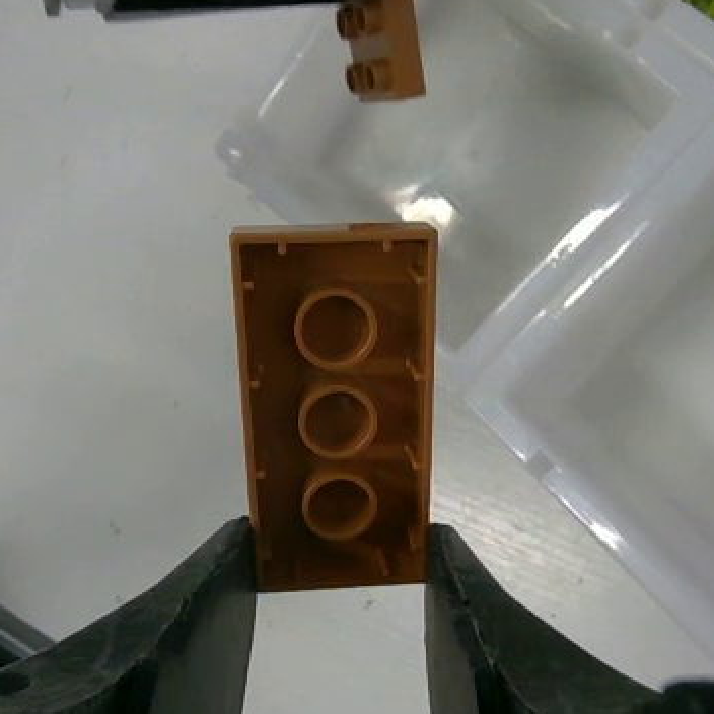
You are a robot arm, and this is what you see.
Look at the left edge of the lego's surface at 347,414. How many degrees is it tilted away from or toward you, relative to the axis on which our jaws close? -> 7° toward me
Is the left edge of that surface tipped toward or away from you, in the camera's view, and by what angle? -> 5° toward me
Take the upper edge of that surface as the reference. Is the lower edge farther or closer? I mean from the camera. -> farther
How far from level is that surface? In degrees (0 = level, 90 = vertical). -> 41°
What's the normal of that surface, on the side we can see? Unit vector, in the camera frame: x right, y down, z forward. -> [0.09, 0.31, -0.94]
